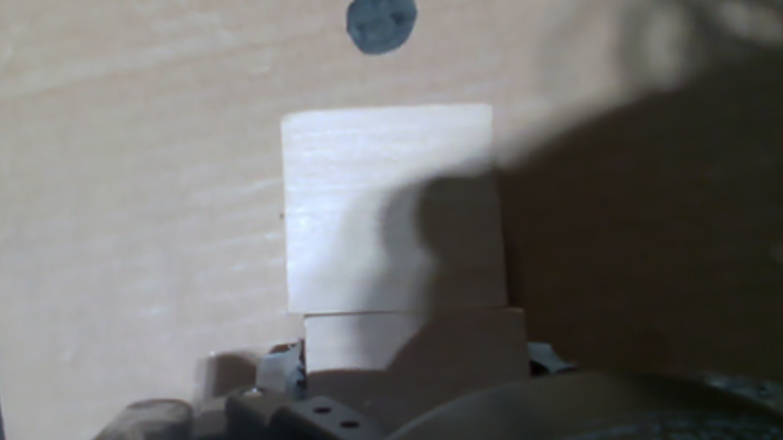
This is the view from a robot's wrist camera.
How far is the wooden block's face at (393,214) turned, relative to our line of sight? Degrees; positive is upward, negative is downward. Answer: 5
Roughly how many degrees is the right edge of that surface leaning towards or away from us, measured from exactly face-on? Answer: away by 4 degrees
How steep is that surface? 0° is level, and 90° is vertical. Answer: 1 degree
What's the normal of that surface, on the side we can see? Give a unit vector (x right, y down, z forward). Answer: (0.07, -0.08, -0.99)
